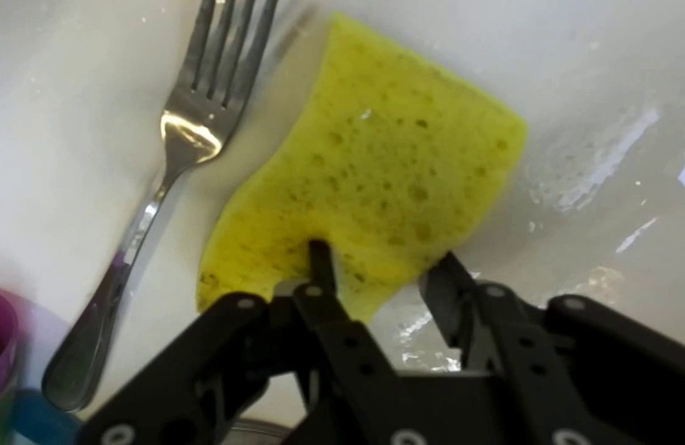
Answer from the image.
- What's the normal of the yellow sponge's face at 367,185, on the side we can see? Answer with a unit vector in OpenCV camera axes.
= (-0.03, 0.26, -0.97)
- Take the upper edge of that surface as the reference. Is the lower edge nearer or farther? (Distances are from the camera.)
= Farther
